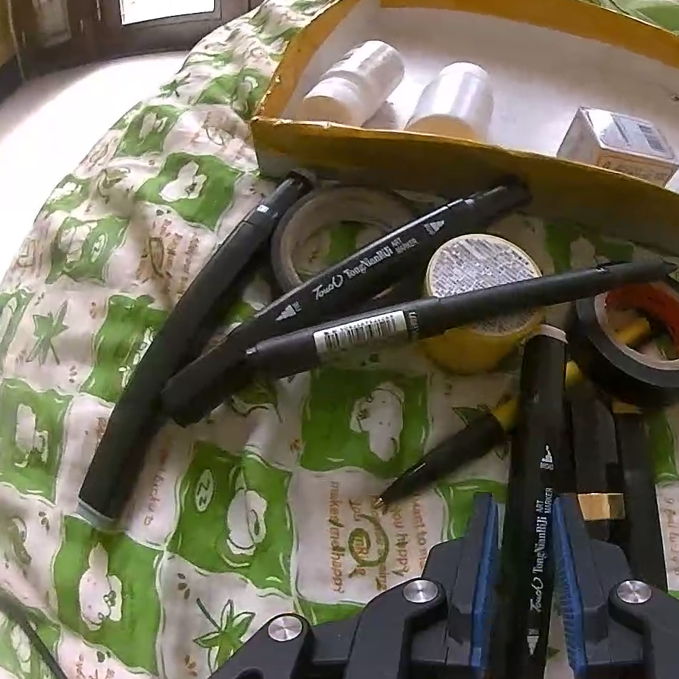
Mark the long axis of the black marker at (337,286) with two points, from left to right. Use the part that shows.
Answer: (165,411) and (525,185)
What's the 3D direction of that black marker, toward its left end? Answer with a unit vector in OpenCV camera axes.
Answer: (-0.82, 0.54, -0.20)
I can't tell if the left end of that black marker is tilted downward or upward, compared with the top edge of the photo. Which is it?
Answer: Down
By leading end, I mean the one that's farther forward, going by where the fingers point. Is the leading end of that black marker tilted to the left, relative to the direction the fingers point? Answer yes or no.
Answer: No
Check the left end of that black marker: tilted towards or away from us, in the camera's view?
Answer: Towards
